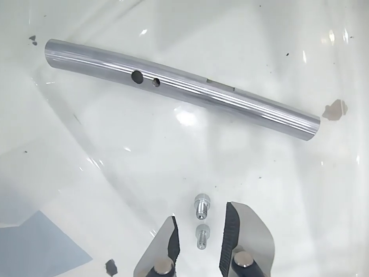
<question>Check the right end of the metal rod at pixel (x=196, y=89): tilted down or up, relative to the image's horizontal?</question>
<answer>Down</answer>
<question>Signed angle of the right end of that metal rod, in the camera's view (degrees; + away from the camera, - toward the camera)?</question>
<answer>-7</answer>
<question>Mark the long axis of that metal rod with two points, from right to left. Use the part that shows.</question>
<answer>(x=317, y=129) and (x=44, y=50)</answer>
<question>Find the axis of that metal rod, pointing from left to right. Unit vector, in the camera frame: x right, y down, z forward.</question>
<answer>(0.97, 0.25, -0.09)</answer>
